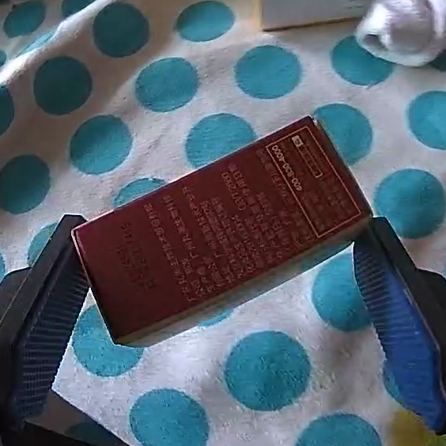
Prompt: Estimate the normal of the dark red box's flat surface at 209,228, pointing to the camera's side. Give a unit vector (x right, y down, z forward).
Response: (-0.07, -0.23, -0.97)

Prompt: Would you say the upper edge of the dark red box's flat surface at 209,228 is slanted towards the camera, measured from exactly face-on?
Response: no

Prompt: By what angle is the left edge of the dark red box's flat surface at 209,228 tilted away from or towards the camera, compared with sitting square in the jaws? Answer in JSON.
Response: {"direction": "away", "degrees": 4}

